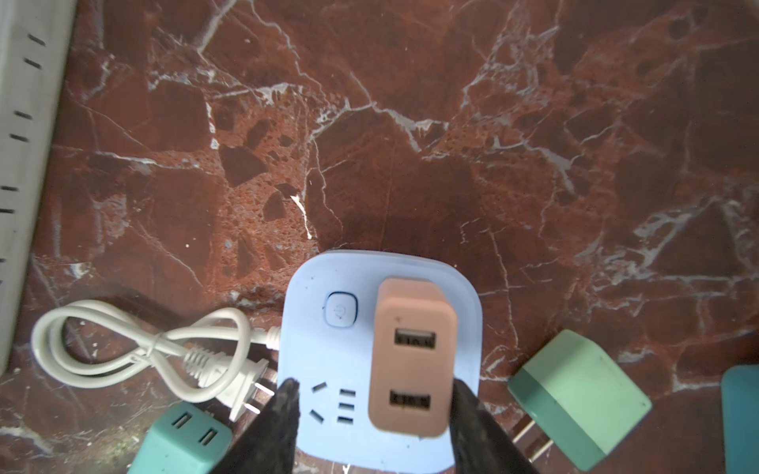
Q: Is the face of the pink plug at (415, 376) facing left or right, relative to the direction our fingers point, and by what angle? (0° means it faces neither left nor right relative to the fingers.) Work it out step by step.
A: Normal (right, down, forward): [-0.05, 0.02, -1.00]
Fingers: [-0.04, -0.45, 0.89]
Result: Left by 6 degrees
